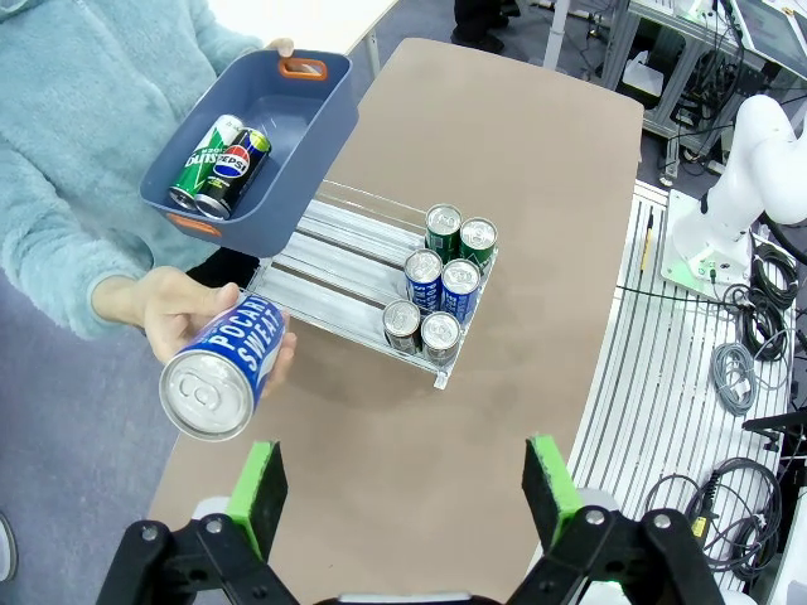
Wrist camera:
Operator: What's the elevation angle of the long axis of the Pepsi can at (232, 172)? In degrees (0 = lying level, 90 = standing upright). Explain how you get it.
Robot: Ends: upper (259, 131); lower (206, 215)
Axis, lower to upper (right, down, forward): (0.33, -0.88, 0.34)
Up: (-0.06, -0.35, -0.93)
Result: 2°
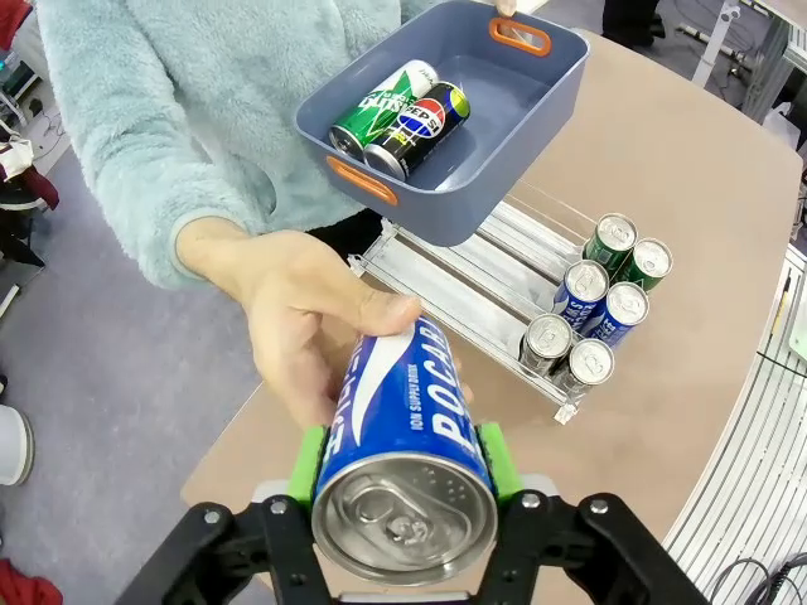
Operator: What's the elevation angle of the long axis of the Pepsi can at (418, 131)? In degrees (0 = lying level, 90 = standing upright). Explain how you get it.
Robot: Ends: upper (459, 89); lower (378, 174)
Axis, lower to upper (right, down, forward): (0.61, -0.77, 0.20)
Up: (-0.12, -0.35, -0.93)
Result: 0°
